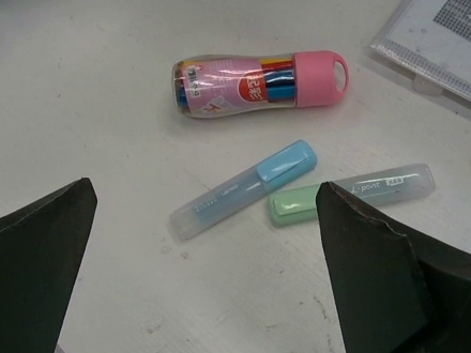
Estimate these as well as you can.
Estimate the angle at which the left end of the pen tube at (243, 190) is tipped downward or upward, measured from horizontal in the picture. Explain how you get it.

Ends: left (174, 230); right (312, 150)
Result: 30° down

